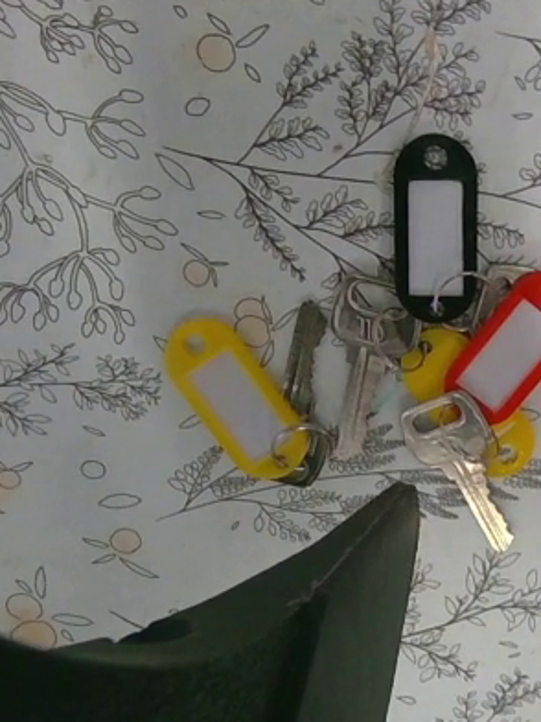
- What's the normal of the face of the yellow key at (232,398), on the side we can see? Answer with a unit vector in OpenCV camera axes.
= (-0.26, 0.13, -0.96)
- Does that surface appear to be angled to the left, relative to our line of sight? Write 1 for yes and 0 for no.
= 1
